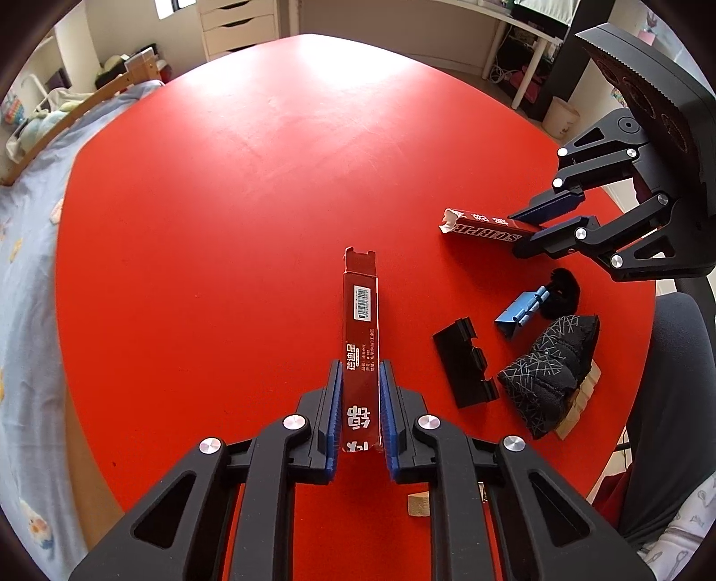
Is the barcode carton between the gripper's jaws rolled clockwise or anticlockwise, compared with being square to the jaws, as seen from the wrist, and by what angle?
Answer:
0 deg.
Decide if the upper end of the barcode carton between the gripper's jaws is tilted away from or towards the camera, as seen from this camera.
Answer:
Away.
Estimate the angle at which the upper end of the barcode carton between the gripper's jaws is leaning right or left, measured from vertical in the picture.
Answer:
0 deg.
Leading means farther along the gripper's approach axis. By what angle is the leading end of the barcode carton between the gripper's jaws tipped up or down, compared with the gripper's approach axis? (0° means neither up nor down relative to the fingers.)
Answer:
54 deg up.
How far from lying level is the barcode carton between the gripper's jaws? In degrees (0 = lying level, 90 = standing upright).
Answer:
1 deg.
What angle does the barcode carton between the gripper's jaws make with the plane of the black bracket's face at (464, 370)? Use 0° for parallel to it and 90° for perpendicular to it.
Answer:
17 deg.
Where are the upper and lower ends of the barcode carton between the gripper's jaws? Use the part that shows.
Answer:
(360, 246) and (360, 452)
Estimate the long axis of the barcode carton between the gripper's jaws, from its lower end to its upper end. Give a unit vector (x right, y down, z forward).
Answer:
x=0.00, y=-0.92, z=0.39
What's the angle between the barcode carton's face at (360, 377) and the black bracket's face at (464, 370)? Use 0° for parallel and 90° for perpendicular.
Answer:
88 deg.
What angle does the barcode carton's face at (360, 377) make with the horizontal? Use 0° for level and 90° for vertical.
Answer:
17 deg.
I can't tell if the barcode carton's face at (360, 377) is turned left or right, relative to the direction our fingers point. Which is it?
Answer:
Right.
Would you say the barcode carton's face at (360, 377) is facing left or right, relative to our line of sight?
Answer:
Right.
